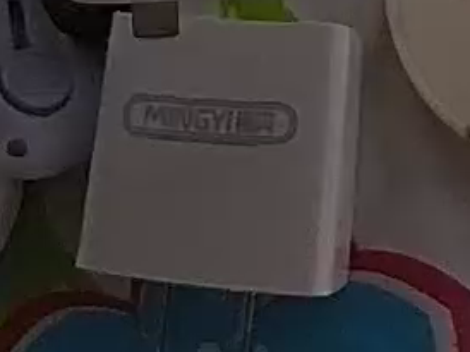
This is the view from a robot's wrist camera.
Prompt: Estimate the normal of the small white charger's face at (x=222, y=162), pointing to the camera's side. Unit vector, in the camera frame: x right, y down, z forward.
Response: x=-0.22, y=0.00, z=-0.98

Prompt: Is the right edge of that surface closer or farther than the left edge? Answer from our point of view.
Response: Closer

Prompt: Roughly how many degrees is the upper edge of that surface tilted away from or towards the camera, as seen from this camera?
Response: Away by 1 deg

